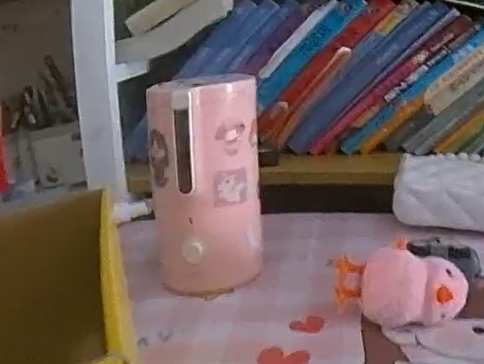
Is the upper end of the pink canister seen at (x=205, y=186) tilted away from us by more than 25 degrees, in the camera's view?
no
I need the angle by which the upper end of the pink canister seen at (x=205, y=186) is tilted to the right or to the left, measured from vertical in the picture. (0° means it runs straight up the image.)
4 degrees left
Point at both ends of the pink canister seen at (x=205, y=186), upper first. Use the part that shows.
(x=200, y=78) and (x=214, y=294)
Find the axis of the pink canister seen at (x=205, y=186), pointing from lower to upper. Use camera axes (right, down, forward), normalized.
[-0.07, -0.97, -0.24]
